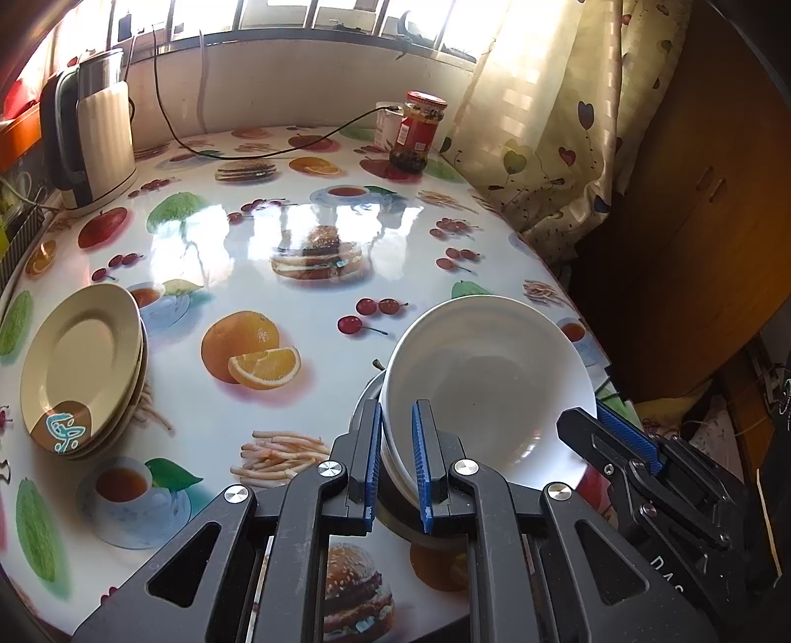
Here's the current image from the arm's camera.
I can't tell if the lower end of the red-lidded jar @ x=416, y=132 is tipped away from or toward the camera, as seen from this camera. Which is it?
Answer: Away from the camera.
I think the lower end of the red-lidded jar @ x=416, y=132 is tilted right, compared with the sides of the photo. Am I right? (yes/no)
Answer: No.
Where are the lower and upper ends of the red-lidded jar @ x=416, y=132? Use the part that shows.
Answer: x=404, y=171 and x=428, y=94
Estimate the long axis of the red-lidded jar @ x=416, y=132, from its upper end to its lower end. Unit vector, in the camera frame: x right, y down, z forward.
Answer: [-0.24, 0.61, 0.76]
